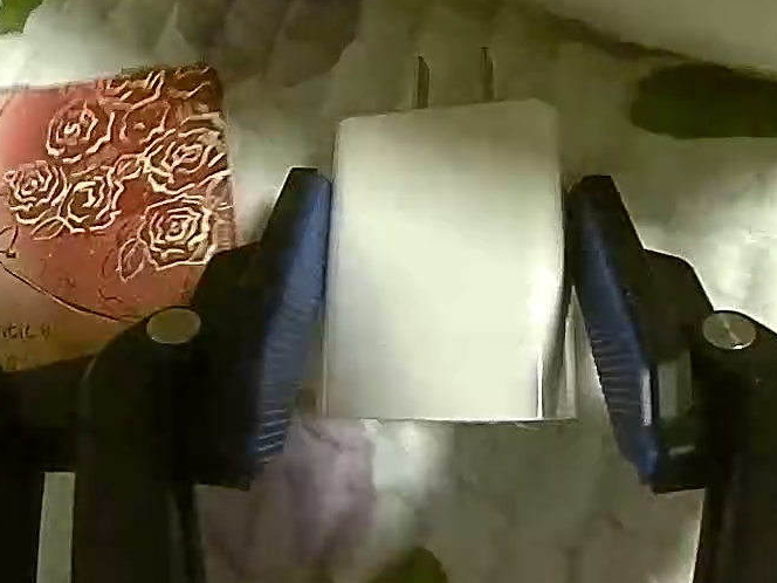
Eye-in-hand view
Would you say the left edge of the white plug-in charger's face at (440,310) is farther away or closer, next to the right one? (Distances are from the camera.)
farther away
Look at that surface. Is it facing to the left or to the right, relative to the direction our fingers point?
left
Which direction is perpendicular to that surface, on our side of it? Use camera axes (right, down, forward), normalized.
(-0.32, -0.09, -0.94)
